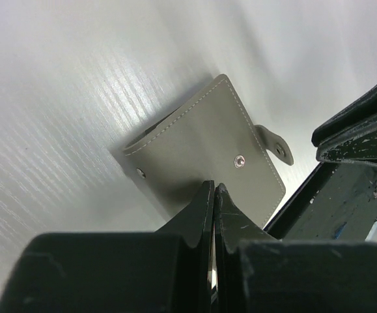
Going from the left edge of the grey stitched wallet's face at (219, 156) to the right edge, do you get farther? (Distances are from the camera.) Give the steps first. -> Normal (right, down, forward): [0.51, 0.10, -0.86]
Result: Yep.
